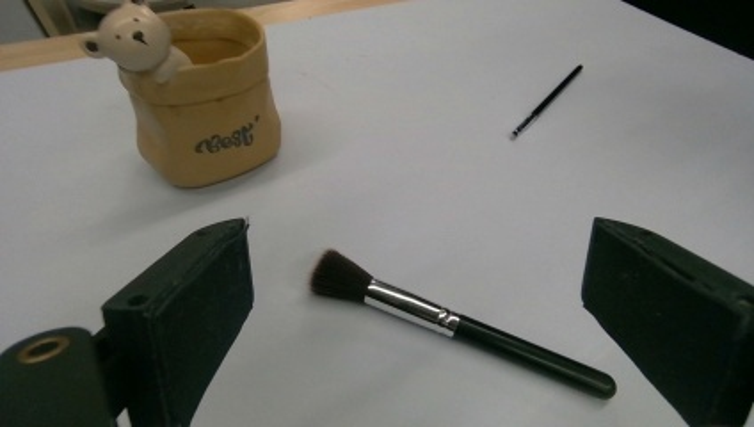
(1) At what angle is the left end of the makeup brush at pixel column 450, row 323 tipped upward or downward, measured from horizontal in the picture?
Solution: Up by 22°
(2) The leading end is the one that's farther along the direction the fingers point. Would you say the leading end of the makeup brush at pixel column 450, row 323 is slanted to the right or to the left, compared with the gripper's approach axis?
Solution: Left
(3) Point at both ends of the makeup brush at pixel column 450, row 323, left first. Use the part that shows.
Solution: column 315, row 268 and column 615, row 389
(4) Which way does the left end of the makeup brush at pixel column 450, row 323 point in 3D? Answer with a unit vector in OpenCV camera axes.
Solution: (-0.92, -0.34, 0.18)
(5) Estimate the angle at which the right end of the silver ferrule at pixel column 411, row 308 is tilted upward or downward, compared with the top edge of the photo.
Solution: Down by 22°
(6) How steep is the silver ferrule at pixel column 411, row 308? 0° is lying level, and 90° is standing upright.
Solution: 2°
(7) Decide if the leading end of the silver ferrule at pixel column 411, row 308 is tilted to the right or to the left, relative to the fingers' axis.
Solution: Left
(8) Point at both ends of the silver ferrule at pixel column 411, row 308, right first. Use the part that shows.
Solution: column 456, row 326 and column 367, row 290
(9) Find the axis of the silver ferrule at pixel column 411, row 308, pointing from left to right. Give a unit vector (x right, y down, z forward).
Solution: (0.93, 0.34, -0.16)
